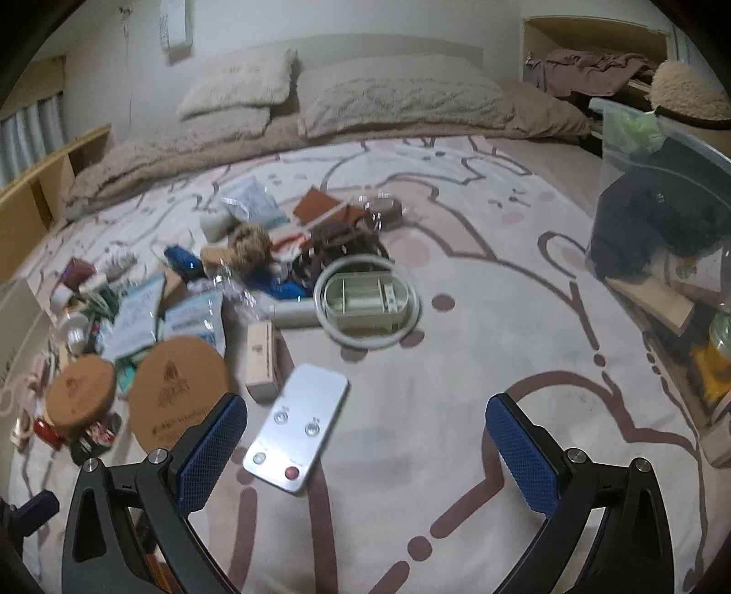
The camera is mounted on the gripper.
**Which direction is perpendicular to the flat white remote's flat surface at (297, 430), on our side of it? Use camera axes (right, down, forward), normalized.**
[-0.04, -0.76, -0.64]

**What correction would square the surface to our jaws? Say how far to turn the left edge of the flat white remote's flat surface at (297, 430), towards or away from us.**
Turn it 2° towards us.

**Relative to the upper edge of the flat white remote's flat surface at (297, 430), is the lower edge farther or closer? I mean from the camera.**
Closer.

